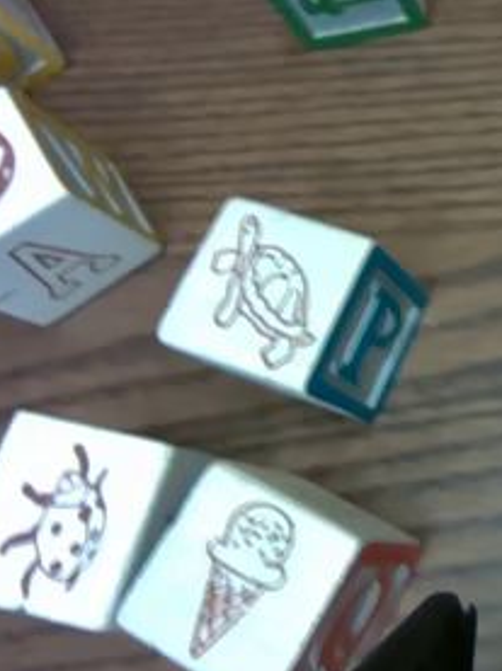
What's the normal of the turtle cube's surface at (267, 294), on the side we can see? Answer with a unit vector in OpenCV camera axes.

x=-0.50, y=-0.29, z=-0.82

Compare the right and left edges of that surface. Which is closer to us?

right

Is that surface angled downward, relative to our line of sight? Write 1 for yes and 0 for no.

0

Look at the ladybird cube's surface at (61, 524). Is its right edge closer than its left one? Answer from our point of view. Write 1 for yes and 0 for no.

1

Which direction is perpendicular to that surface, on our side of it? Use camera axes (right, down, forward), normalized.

x=-0.49, y=-0.29, z=-0.82

